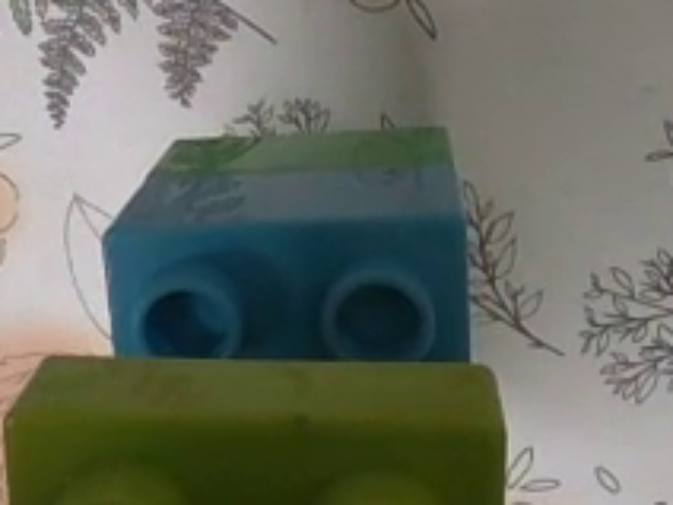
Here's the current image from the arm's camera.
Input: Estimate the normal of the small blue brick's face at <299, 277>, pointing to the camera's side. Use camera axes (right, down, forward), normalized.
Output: [-0.05, 0.25, -0.97]
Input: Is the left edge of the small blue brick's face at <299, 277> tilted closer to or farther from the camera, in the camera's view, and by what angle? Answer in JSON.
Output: {"direction": "farther", "degrees": 5}
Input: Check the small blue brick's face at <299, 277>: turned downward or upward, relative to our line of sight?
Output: down
